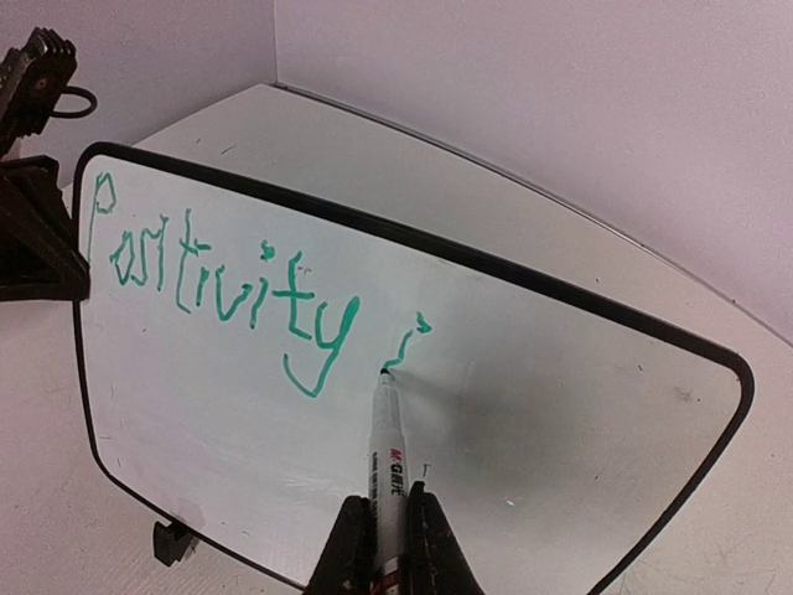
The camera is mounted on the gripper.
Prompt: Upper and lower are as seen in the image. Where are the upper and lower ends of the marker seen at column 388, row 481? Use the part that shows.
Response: column 385, row 368 and column 391, row 594

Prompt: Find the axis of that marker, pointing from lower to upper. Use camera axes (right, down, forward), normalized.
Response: (-0.03, -0.29, 0.96)

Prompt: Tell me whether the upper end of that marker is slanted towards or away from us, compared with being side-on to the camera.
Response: Away from us.

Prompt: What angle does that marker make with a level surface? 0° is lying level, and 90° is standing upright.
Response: 33 degrees.

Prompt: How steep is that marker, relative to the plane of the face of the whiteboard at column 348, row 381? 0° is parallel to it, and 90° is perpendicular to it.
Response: 75 degrees.

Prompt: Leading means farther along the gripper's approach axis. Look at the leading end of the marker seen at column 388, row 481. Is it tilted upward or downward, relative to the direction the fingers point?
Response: Downward.

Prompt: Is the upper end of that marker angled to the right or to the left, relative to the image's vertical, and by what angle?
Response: To the left by 1 degree.

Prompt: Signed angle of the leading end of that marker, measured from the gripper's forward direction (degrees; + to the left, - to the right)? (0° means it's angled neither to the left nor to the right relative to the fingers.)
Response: 1

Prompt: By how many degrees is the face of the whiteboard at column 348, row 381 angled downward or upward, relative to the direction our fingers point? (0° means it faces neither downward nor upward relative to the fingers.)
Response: Upward by 9 degrees.

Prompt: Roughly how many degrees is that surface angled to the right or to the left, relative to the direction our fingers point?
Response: To the left by 15 degrees.

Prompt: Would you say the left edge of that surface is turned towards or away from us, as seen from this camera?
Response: Away from us.

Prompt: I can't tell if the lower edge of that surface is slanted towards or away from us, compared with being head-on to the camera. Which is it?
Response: Away from us.

